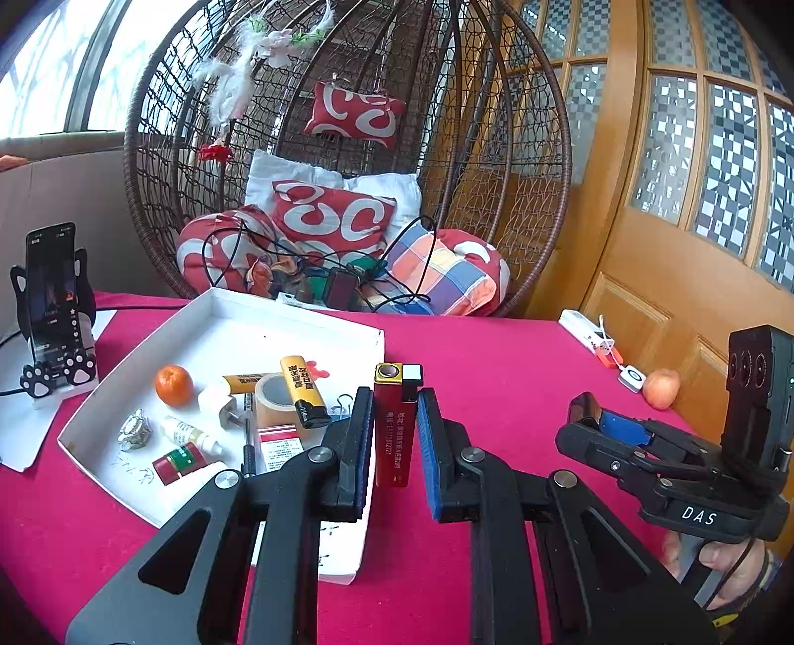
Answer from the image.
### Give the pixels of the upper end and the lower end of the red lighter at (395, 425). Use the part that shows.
(398, 363) and (391, 487)

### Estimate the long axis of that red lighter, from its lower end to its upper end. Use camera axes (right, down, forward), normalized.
x=0.04, y=-0.88, z=-0.48

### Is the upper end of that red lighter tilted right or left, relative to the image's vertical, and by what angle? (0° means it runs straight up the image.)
3° right

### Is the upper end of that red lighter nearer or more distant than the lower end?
nearer

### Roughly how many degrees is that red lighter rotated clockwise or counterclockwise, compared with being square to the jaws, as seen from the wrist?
1° clockwise

